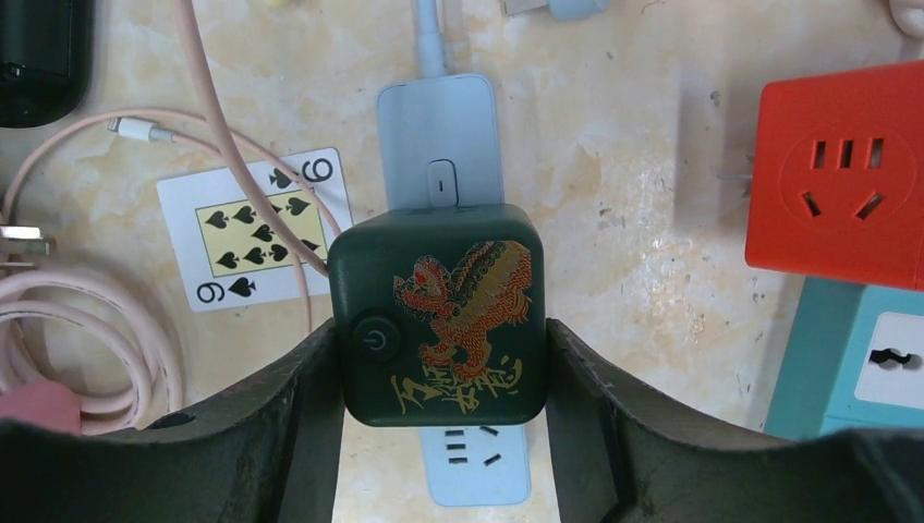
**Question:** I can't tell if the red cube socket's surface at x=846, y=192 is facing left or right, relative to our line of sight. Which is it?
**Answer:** left

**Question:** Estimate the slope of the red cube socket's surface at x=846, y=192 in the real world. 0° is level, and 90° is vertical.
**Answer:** 48°

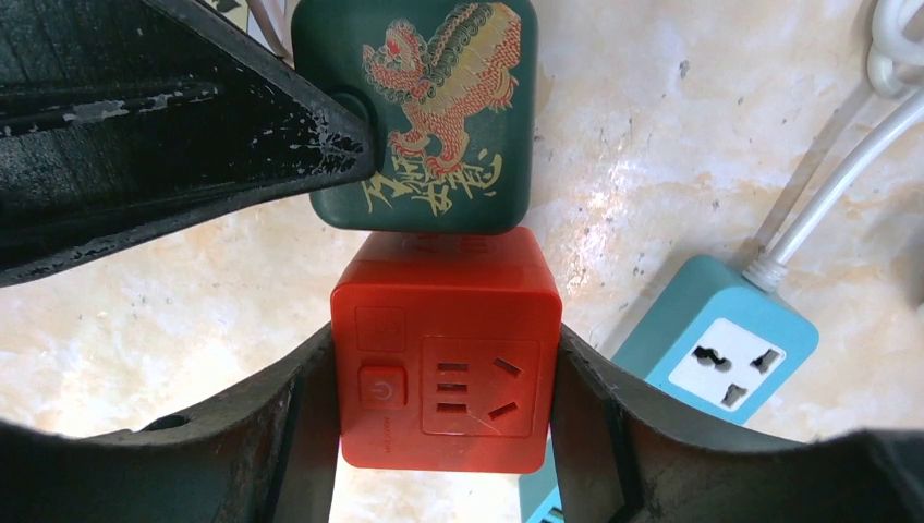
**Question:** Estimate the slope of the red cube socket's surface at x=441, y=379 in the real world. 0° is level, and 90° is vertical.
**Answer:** 5°

